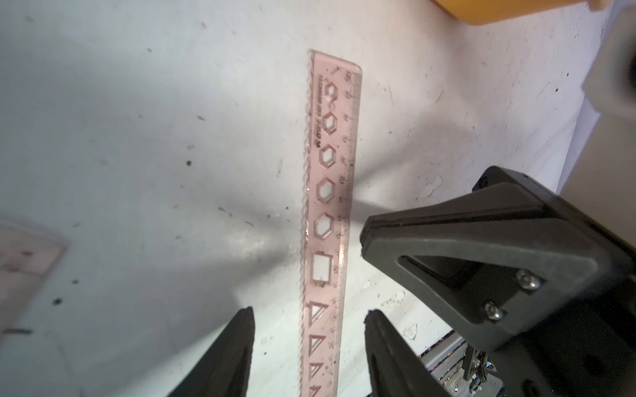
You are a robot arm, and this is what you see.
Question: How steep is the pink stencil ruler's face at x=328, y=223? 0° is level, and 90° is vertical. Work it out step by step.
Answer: Normal (right, down, forward): (0.59, 0.22, -0.78)
Up: (0.59, 0.22, -0.78)
Result: 0°

